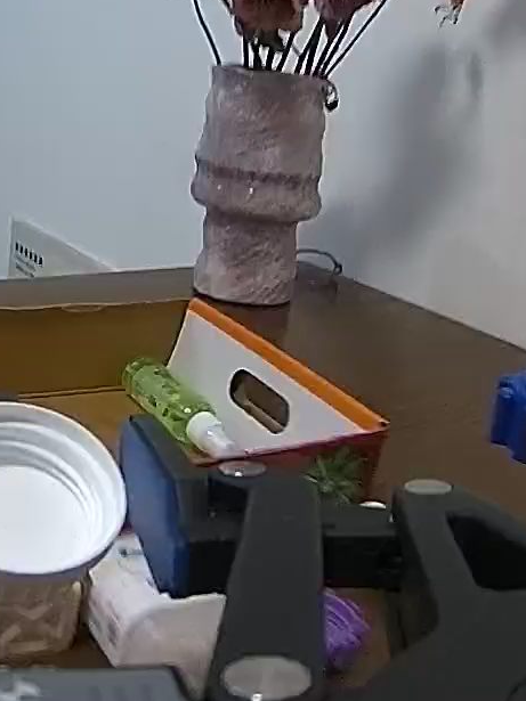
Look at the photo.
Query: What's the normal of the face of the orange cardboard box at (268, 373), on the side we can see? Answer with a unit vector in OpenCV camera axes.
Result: (-0.75, -0.16, -0.65)
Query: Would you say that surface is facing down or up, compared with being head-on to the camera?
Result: Up
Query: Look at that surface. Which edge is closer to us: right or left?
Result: The right edge
